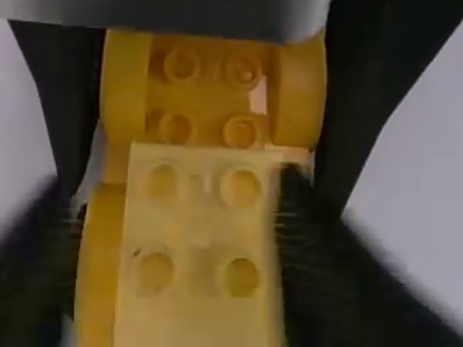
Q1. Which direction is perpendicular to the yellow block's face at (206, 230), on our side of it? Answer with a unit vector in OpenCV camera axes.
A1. (0.03, -0.13, -0.99)

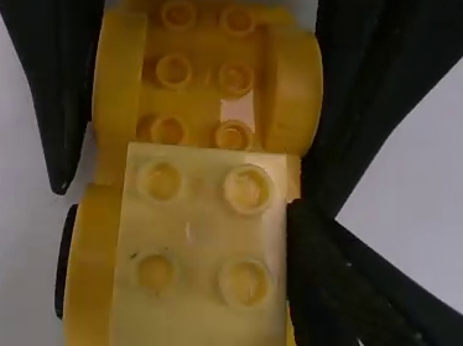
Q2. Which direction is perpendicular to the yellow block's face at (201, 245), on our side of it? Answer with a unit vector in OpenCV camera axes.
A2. (0.14, -0.05, -0.99)

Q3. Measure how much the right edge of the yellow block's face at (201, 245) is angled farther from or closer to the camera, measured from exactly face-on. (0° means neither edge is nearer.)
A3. 5 deg farther from the camera

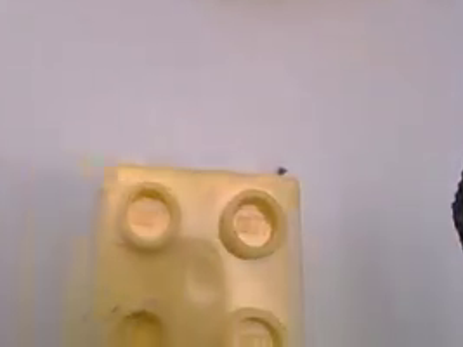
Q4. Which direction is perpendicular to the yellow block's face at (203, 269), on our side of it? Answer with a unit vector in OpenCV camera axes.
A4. (0.15, -0.21, -0.97)

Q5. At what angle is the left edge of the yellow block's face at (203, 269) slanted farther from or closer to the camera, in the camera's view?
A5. 7 deg closer to the camera

